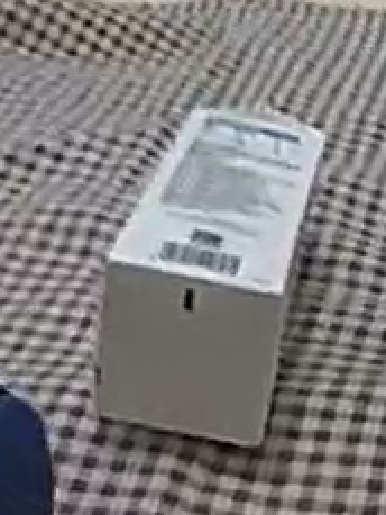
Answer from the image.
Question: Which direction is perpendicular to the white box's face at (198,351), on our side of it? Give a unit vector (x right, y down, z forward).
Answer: x=-0.17, y=0.39, z=-0.90

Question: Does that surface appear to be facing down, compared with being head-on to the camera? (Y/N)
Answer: Y

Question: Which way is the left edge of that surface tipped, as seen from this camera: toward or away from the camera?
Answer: Away.

